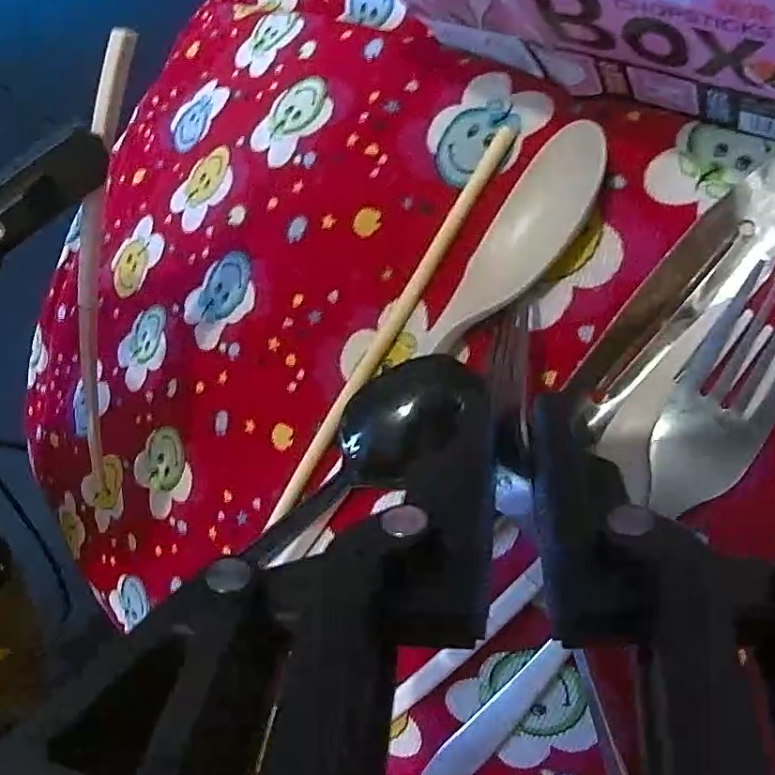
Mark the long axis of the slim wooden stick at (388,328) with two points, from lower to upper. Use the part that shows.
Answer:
(271,528) and (513,130)
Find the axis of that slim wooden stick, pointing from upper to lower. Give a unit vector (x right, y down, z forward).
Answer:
x=-0.51, y=0.83, z=0.25
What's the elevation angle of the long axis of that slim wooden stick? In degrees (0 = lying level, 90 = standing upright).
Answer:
0 degrees.
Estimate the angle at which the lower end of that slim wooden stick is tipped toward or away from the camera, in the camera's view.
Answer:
Away from the camera by 11 degrees.
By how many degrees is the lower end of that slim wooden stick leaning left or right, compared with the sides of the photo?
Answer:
Left by 31 degrees.
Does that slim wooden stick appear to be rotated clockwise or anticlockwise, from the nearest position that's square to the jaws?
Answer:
Clockwise.
